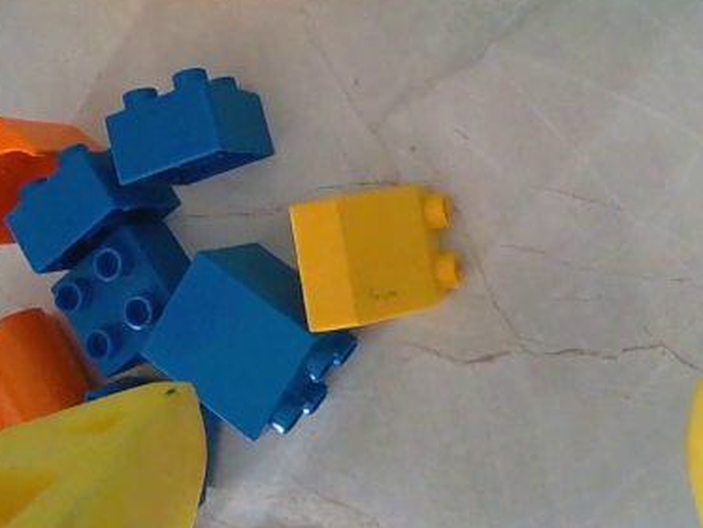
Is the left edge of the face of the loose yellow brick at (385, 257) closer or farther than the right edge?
closer
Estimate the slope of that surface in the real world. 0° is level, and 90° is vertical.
45 deg
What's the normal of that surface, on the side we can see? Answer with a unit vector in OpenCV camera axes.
x=0.41, y=-0.05, z=-0.91
